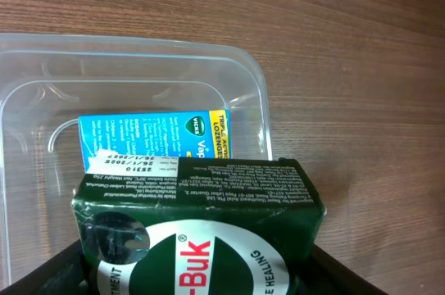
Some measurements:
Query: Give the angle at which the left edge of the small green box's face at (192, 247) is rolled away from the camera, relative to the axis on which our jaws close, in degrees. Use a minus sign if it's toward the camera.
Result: -1
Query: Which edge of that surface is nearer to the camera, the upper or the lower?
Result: upper
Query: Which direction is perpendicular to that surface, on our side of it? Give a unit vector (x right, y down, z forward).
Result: (0.10, 0.39, -0.92)
